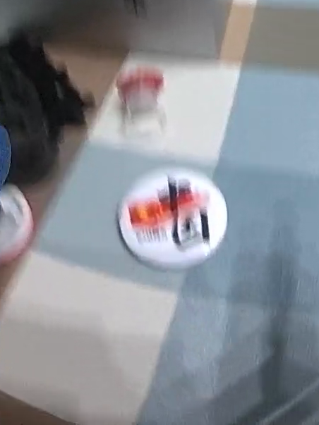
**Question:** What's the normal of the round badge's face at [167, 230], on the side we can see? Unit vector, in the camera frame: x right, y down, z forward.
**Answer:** [-0.18, -0.23, -0.96]

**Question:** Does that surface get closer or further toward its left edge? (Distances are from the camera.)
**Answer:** Further.

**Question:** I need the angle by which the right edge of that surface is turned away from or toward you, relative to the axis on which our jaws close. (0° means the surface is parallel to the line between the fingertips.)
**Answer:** 7° toward.

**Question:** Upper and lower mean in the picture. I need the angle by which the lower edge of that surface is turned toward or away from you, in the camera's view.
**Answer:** 11° toward.

